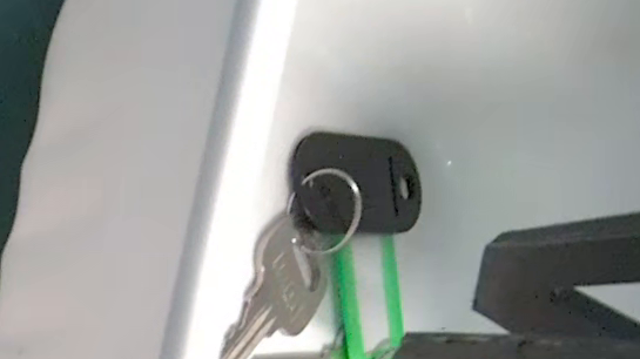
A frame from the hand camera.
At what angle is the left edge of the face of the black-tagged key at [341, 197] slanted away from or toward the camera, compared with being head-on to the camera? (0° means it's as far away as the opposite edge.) Toward by 41°
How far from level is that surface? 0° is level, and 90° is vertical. 14°
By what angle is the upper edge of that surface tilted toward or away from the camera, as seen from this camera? Away by 2°
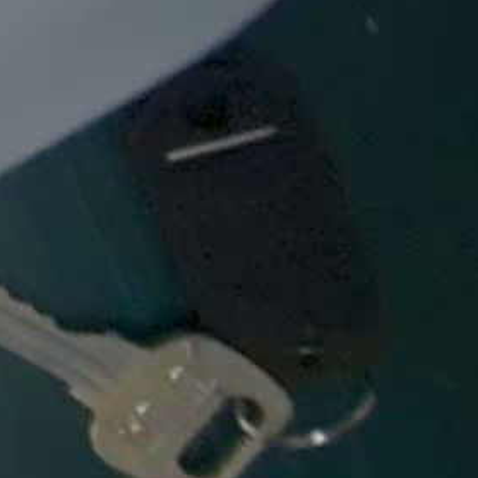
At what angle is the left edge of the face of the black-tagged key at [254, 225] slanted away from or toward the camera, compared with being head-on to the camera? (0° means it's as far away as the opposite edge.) Toward by 34°
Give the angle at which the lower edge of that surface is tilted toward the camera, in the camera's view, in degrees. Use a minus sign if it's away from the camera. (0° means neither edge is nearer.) -26
